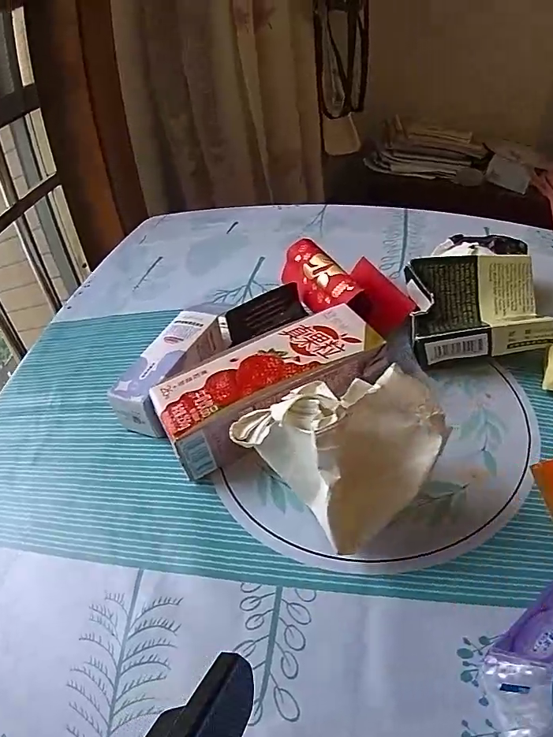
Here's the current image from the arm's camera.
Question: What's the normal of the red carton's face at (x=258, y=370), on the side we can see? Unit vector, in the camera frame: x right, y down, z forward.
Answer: x=-0.13, y=-0.73, z=-0.67

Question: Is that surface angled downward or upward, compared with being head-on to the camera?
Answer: Upward

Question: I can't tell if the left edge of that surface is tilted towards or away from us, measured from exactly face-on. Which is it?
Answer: Away from us

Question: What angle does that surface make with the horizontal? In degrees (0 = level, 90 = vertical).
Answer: 2 degrees

